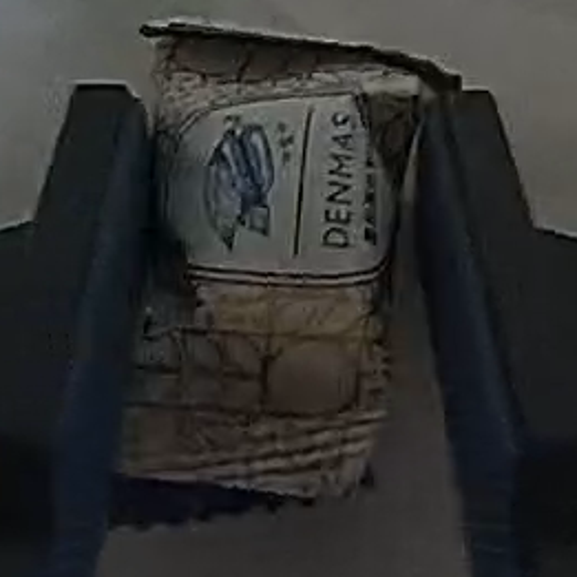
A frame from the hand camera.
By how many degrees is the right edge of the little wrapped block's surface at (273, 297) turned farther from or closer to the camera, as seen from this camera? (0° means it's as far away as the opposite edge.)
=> closer to the camera by 2°
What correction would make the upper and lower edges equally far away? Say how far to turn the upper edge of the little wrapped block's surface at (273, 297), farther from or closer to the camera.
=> turn it closer to the camera by 1°
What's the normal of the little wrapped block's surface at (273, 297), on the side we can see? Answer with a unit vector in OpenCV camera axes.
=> (-0.02, -0.03, -1.00)
